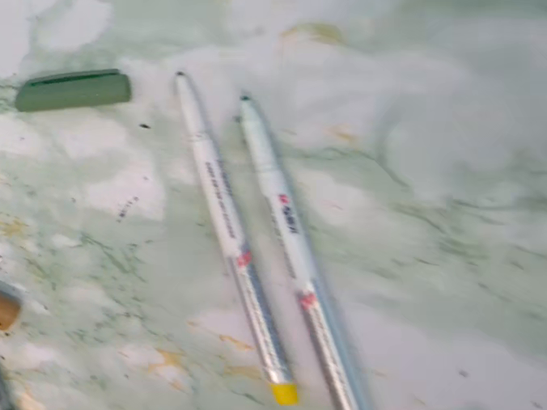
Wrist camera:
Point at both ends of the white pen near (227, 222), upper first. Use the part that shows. (178, 72) and (287, 404)
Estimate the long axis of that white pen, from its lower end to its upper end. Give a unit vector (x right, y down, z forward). (-0.25, -0.97, -0.03)
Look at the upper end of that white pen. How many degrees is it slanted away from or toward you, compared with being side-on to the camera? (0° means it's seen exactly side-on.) 3 degrees toward
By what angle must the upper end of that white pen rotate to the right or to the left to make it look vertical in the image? turn it 18 degrees right
